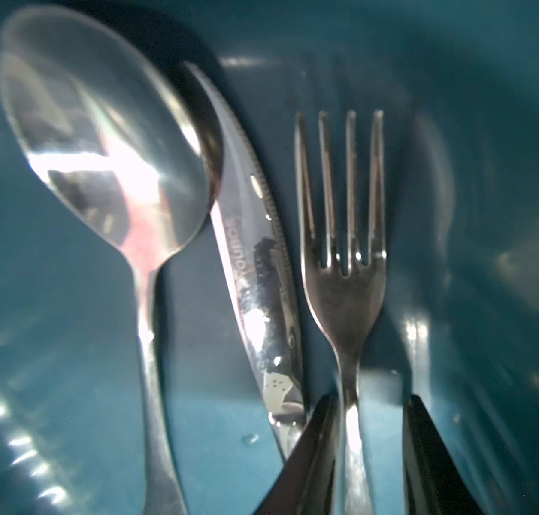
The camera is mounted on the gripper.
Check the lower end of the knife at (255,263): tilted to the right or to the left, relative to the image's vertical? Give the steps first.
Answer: Ends: lower (292,455); upper (218,63)
Result: Right
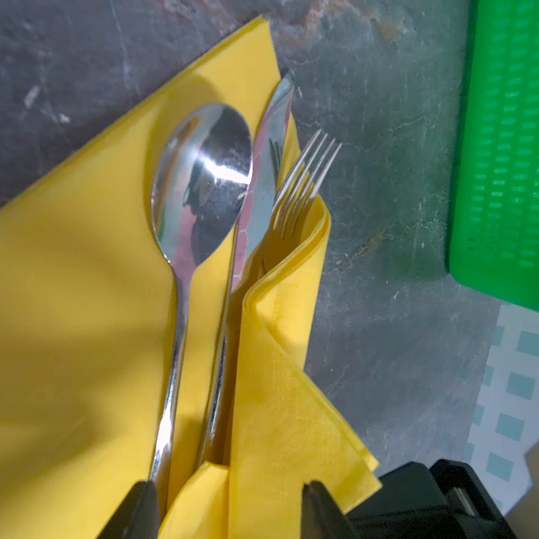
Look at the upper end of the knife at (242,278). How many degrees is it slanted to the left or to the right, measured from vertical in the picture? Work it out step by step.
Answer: Ends: upper (284,71); lower (203,470)
Result: Right by 11°
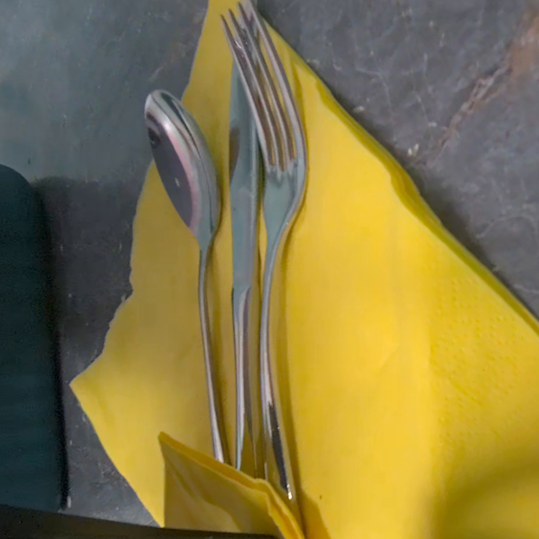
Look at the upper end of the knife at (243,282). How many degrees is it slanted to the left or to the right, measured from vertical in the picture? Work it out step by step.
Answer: Ends: upper (245,74); lower (241,468)
Result: Right by 1°
